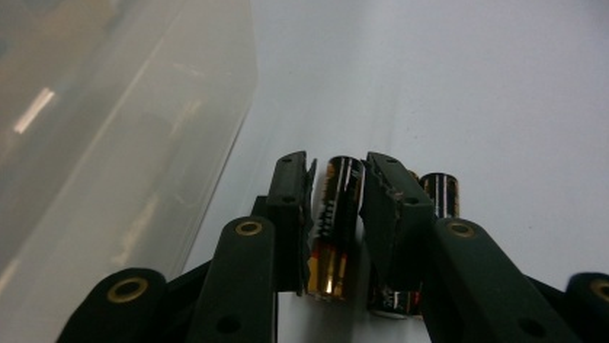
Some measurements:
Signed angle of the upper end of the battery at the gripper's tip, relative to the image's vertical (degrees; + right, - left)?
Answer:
10
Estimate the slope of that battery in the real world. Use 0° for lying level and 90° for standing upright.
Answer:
5°
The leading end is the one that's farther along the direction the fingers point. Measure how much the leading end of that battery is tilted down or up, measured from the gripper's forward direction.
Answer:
up by 48°
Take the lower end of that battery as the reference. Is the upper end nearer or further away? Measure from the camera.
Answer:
further away
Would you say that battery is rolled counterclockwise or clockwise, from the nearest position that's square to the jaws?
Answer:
clockwise
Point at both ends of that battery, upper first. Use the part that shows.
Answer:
<348, 157> and <323, 299>
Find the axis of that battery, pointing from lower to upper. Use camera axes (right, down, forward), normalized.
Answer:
[0.20, -0.90, 0.39]
